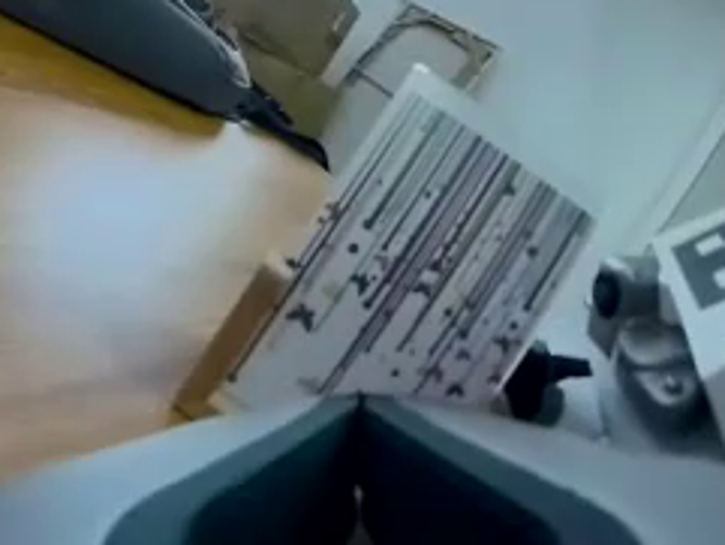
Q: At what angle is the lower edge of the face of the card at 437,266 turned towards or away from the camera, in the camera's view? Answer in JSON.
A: {"direction": "away", "degrees": 8}
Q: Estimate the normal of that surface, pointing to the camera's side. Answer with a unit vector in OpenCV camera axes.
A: (0.05, 0.15, -0.99)
